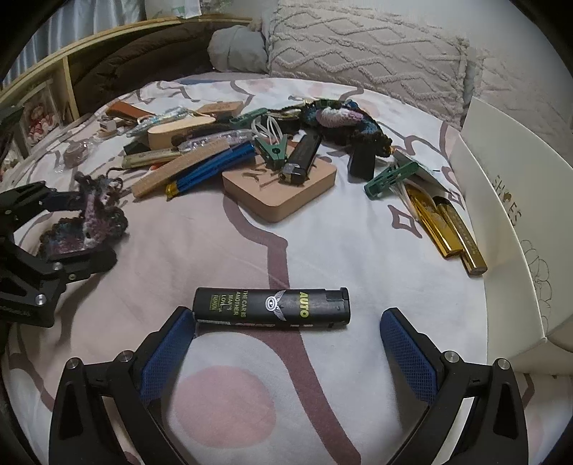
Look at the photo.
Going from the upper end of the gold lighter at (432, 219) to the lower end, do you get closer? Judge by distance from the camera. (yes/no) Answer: Yes.
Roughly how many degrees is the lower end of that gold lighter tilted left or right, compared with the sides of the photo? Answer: 33 deg right.
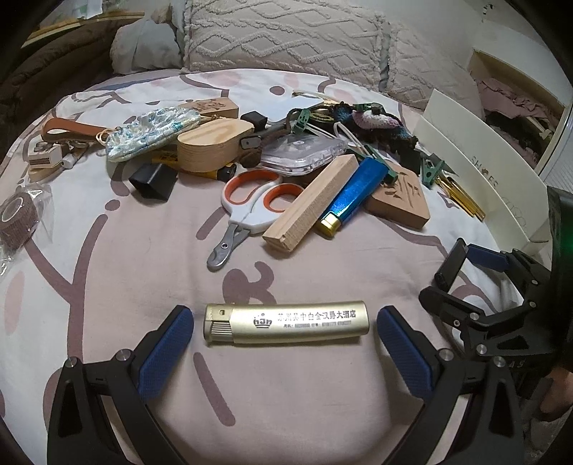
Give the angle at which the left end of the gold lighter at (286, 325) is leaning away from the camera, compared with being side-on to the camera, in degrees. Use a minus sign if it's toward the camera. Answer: -9
